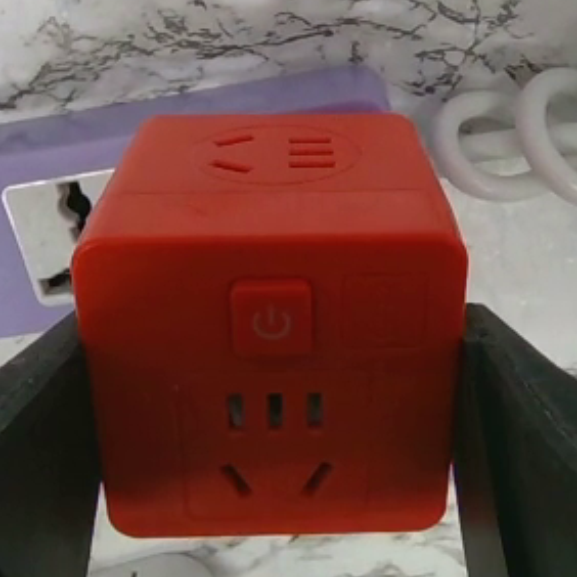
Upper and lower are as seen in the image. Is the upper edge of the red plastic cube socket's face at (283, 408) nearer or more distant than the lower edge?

Nearer.

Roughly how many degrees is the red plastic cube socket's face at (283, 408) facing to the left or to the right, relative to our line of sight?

1° right.

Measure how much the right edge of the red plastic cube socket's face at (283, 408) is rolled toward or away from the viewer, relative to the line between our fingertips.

4° away.

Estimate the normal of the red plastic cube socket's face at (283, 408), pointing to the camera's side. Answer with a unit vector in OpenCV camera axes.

(0.02, 0.47, -0.88)

